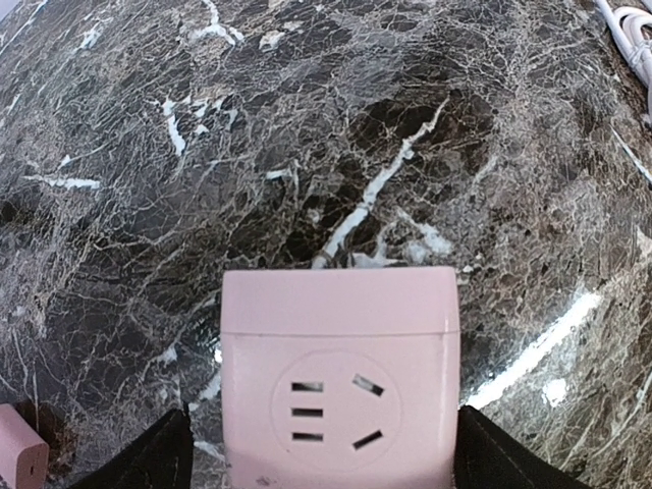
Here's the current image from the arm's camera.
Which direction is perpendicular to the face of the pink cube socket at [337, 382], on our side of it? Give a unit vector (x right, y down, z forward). x=-0.10, y=-0.17, z=-0.98
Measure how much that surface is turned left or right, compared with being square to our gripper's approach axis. 8 deg left.
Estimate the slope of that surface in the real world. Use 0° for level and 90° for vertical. 1 deg.
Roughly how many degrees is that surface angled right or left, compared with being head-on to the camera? 4 deg left.
